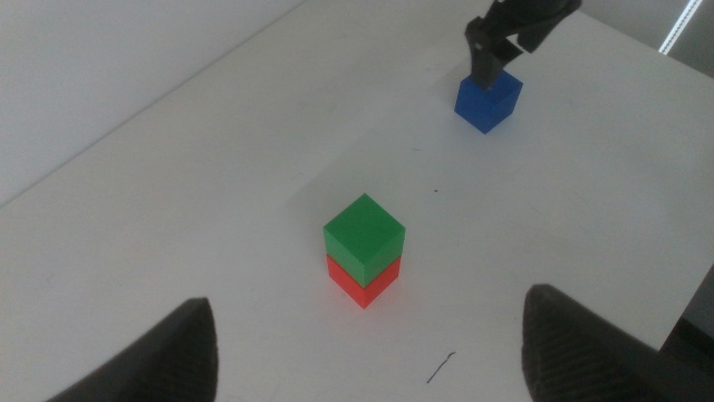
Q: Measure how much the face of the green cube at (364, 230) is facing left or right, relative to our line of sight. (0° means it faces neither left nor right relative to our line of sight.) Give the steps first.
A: Normal (right, down, forward): [-0.01, -0.42, -0.91]
Result: 0°
